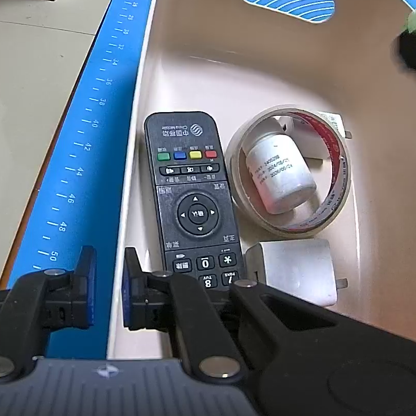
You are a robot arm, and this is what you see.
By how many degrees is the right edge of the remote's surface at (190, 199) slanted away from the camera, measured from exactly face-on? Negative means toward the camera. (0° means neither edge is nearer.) 16
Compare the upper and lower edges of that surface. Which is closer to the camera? Lower.
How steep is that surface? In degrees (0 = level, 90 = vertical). 3°.
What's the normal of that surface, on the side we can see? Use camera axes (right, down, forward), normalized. x=0.31, y=-0.29, z=-0.91
